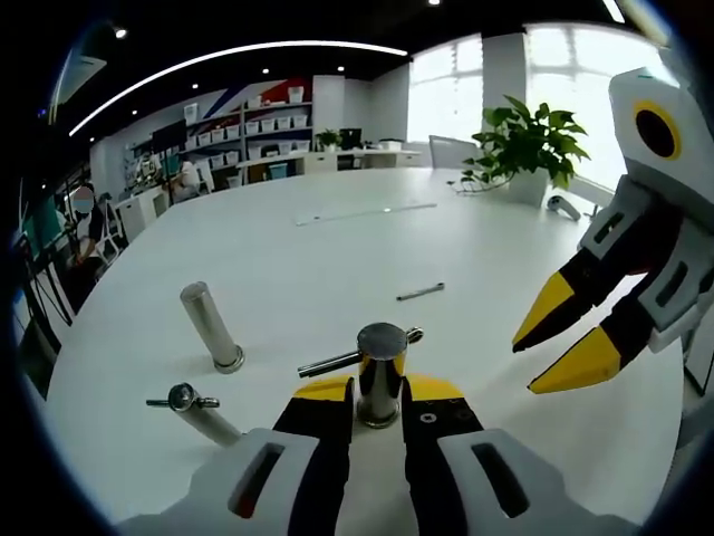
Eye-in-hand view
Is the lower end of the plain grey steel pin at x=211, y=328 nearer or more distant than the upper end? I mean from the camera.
More distant
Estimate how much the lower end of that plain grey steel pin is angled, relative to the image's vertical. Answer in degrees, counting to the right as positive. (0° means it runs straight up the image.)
28
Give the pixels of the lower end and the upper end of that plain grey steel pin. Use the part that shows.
x=236, y=370 and x=190, y=284
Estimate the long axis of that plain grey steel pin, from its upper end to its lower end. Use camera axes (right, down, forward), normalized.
x=0.04, y=0.86, z=0.51
